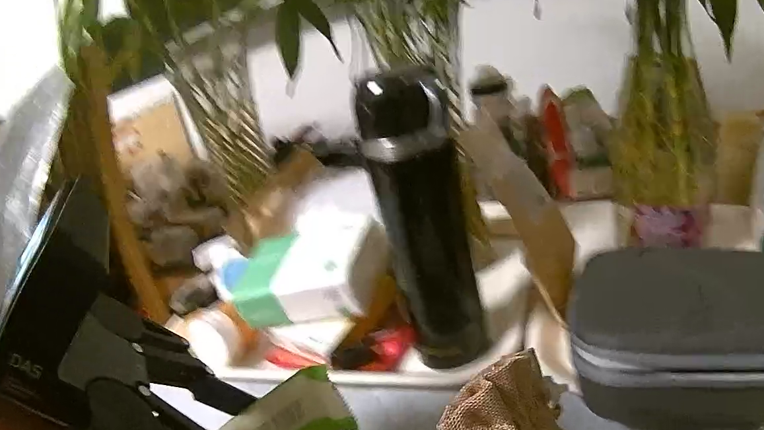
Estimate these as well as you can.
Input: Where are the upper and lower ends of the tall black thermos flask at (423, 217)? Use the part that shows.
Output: (394, 69) and (456, 366)
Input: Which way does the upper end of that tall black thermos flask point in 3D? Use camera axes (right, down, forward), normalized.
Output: x=-0.24, y=-0.87, z=-0.42
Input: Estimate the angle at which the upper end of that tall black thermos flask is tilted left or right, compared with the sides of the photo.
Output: 12 degrees left
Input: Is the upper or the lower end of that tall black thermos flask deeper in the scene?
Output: lower
